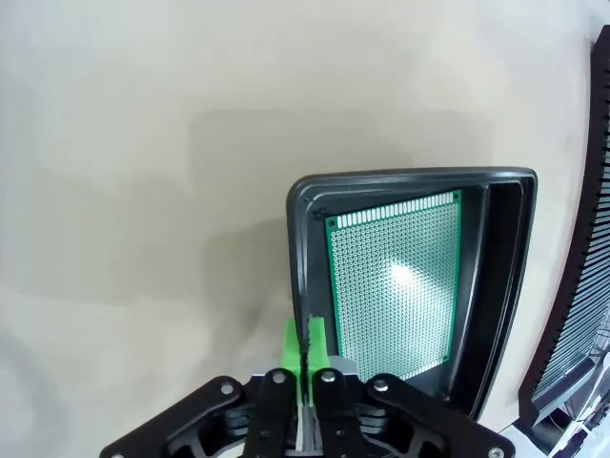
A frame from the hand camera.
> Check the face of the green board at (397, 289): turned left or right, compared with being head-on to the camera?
right
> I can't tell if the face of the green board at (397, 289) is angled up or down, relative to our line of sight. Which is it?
down
